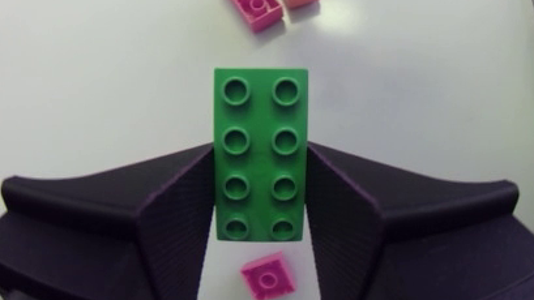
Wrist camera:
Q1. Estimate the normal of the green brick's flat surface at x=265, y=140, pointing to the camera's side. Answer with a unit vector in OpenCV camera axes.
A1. x=0.02, y=0.10, z=-0.99

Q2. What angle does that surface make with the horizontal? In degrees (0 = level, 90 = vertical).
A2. 13°

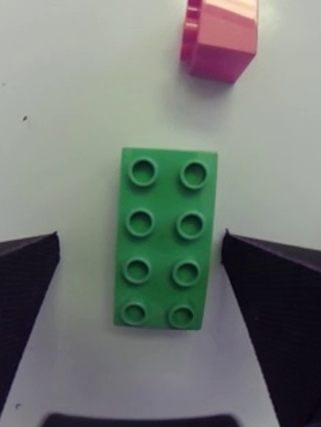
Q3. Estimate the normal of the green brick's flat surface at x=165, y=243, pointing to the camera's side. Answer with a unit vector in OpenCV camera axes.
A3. x=-0.01, y=0.12, z=-0.99

